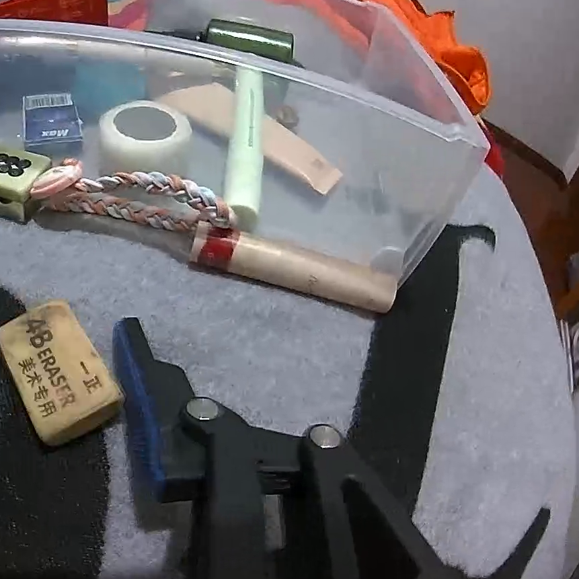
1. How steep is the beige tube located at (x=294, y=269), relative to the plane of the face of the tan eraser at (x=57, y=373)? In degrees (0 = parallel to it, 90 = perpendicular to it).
4°
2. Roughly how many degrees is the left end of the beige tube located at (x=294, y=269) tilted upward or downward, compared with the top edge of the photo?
upward by 15°
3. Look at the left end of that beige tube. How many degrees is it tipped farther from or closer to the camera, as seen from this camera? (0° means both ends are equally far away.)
closer to the camera by 17°
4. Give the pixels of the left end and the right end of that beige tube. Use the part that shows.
(x=192, y=241) and (x=395, y=297)
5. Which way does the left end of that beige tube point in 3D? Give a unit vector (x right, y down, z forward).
[-0.93, -0.25, -0.27]
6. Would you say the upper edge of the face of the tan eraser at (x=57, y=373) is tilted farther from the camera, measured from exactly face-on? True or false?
true
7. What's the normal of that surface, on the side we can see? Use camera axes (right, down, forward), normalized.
[0.30, -0.53, -0.79]
